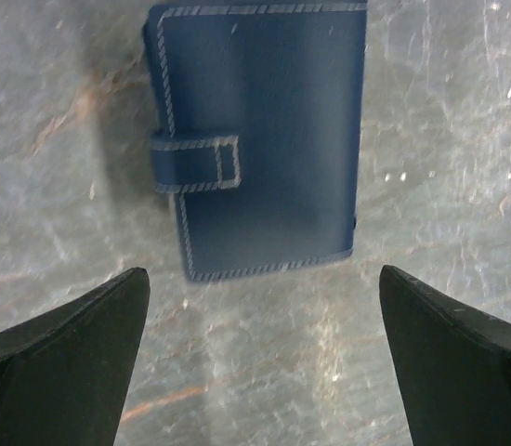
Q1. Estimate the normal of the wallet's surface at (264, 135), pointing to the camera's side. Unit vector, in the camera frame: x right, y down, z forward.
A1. [0.20, 0.46, -0.87]

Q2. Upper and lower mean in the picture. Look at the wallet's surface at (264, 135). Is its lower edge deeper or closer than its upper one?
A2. deeper

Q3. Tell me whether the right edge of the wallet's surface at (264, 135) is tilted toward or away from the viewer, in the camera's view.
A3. away

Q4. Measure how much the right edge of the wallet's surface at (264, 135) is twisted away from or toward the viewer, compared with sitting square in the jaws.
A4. 13° away

